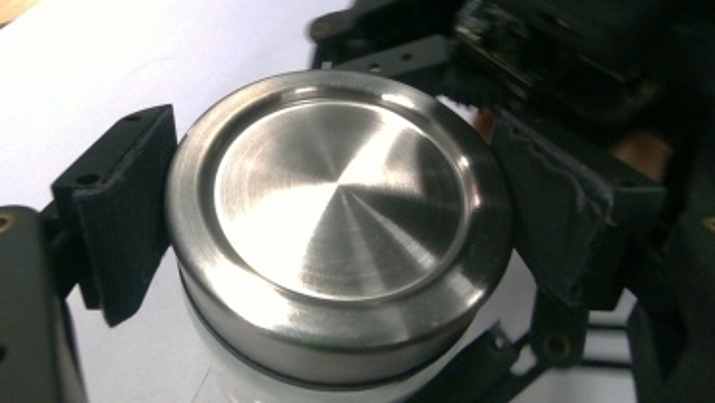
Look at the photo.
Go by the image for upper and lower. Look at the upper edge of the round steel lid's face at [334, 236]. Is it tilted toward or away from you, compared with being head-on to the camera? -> away from me
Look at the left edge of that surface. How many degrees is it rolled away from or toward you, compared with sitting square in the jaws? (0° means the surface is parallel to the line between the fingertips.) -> toward me by 2 degrees
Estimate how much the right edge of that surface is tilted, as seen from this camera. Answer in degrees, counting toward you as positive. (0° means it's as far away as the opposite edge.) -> -6
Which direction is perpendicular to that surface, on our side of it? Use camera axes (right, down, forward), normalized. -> [0.14, -0.48, -0.86]
